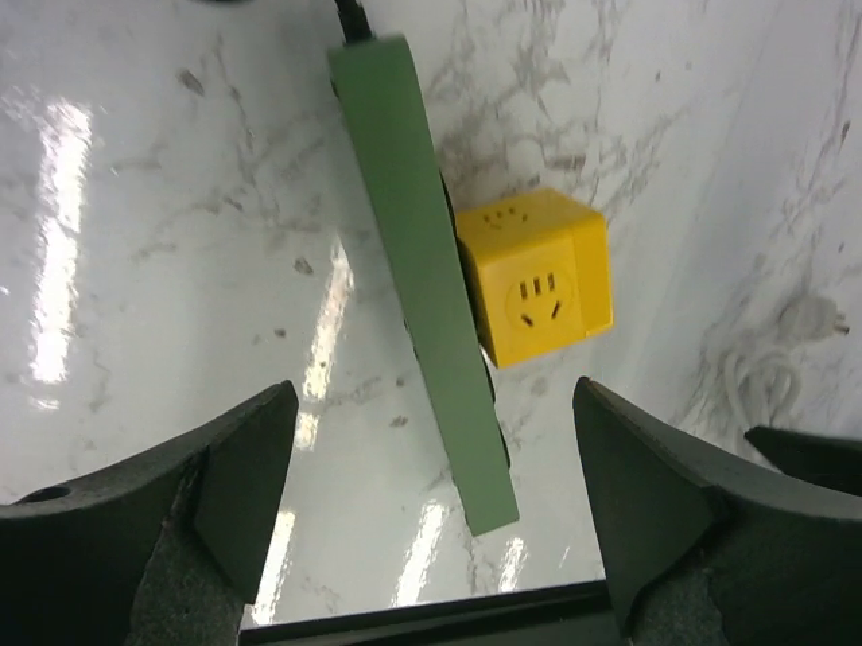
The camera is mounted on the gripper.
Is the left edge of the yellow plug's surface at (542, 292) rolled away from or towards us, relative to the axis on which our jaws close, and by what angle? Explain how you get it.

Normal (right, down, forward): [0.26, 0.42, -0.87]
Line between the fingertips: [1.00, -0.01, -0.02]
Result: towards us by 16 deg

